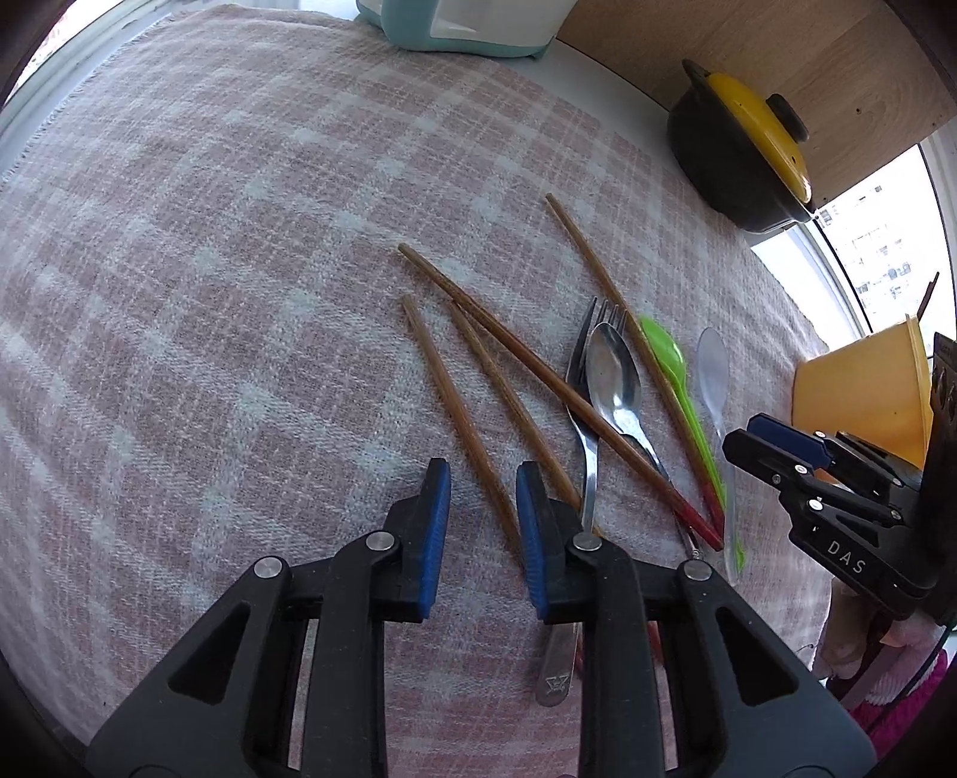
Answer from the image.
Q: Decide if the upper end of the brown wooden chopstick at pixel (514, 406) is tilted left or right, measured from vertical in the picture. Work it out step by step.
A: Ends: upper (449, 301); lower (579, 510)
Result: left
